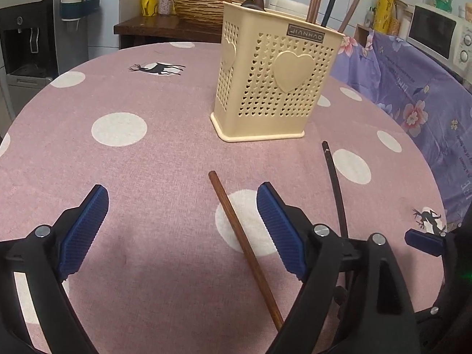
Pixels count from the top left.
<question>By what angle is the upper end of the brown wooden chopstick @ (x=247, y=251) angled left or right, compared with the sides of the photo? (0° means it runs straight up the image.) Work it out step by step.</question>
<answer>Ends: upper (x=211, y=170); lower (x=282, y=329)
Result: 24 degrees left</answer>
